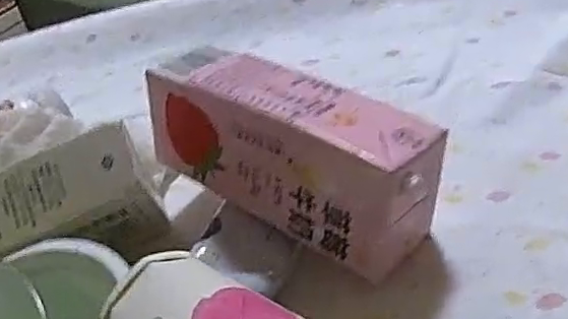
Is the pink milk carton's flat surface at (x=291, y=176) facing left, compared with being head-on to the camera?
Yep.
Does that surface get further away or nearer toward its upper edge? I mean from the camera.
Nearer.
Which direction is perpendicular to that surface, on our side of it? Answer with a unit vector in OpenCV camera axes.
[-0.64, 0.42, -0.65]
